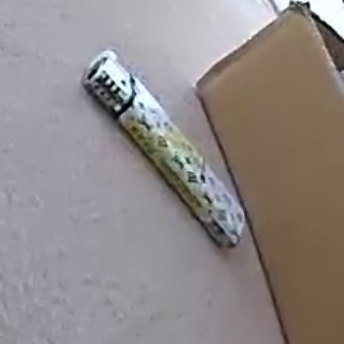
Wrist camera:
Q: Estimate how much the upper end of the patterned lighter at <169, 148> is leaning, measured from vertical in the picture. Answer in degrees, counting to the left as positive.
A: 40
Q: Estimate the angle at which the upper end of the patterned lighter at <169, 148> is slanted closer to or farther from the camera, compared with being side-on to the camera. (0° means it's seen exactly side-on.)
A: 17 deg closer to the camera
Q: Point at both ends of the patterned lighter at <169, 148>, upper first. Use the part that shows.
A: <92, 61> and <241, 239>
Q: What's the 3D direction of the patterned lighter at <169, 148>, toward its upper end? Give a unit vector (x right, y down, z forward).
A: x=-0.62, y=-0.72, z=-0.31
